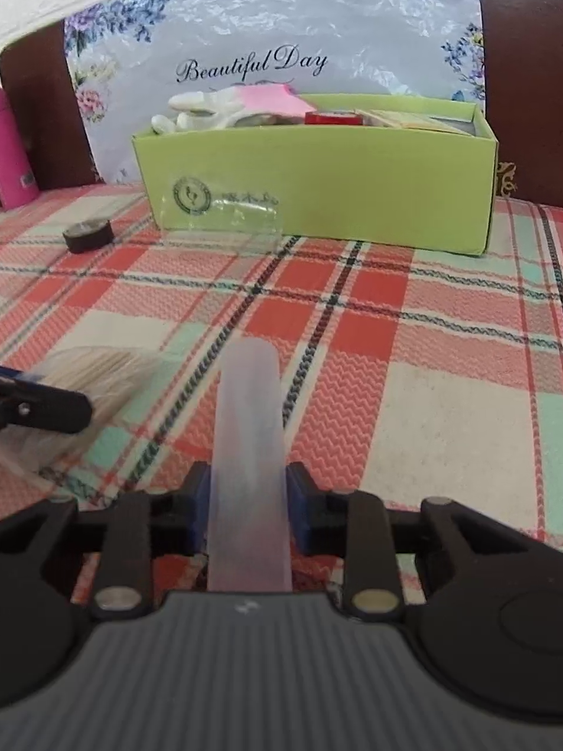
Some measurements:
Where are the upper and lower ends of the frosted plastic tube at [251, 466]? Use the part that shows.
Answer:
[252, 338] and [249, 592]
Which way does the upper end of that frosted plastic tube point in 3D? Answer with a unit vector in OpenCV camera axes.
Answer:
x=-0.05, y=-0.60, z=0.80
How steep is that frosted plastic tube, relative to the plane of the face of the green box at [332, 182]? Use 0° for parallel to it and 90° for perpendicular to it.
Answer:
66 degrees
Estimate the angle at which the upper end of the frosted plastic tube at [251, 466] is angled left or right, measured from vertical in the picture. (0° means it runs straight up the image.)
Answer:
1 degree right
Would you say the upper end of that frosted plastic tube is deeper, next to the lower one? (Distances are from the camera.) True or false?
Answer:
true
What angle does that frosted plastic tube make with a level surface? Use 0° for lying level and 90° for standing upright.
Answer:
7 degrees
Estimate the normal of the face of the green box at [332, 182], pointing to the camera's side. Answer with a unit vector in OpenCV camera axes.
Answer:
x=-0.33, y=0.70, z=-0.63
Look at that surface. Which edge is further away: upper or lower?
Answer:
lower
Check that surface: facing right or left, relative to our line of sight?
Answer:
left
